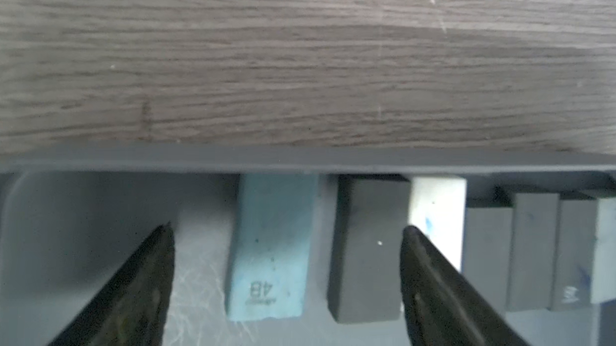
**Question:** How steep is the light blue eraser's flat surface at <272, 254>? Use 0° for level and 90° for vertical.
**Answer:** 3 deg

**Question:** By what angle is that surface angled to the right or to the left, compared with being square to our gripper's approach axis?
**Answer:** 17 deg right

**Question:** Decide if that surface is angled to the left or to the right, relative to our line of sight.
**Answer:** Right

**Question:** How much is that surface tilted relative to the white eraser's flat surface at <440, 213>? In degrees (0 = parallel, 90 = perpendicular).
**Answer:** 2 deg

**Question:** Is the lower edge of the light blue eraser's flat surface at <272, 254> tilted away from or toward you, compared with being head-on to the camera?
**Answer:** Away

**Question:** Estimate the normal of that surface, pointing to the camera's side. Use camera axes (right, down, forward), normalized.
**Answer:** x=0.29, y=0.28, z=-0.91

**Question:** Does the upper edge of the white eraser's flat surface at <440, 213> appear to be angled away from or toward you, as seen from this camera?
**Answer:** Toward

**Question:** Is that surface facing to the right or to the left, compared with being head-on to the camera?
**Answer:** Right

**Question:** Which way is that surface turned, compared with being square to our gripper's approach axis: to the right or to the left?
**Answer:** Right

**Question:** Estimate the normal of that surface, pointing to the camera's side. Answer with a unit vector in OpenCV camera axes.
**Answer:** x=0.30, y=0.30, z=-0.90

